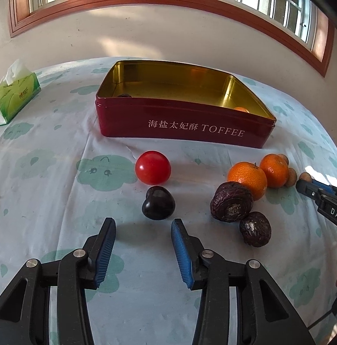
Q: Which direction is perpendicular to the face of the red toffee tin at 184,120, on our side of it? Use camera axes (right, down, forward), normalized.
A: [0.08, 0.78, -0.62]
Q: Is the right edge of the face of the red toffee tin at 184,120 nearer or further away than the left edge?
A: further away
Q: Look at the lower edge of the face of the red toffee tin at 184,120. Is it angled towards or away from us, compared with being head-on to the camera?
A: away from us
